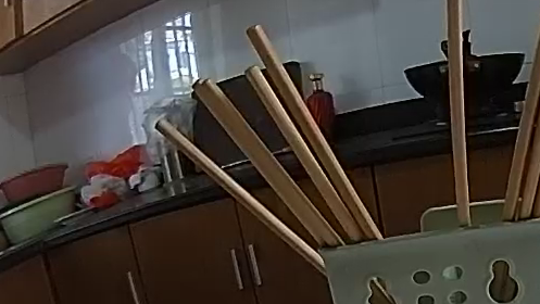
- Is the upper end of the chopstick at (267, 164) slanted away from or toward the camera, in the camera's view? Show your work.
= Ends: upper (200, 80); lower (336, 248)
Axis, lower to upper (right, down, forward): (-0.62, -0.75, -0.23)
Result: toward
